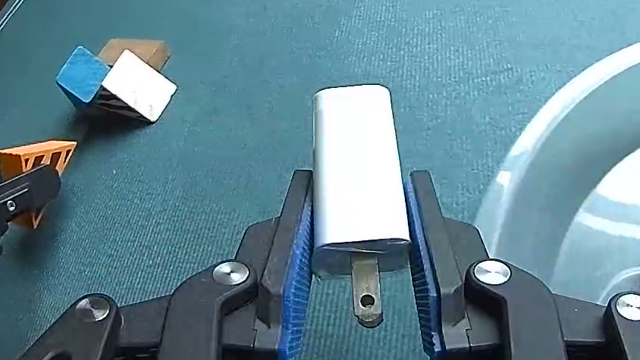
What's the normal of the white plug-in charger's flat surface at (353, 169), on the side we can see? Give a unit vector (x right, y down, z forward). [-0.15, -0.53, -0.83]
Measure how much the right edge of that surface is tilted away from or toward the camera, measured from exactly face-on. Toward by 6 deg
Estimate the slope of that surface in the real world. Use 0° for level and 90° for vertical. 9 deg
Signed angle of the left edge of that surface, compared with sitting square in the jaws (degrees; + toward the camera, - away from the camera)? -4
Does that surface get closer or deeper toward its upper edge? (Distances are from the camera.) Deeper
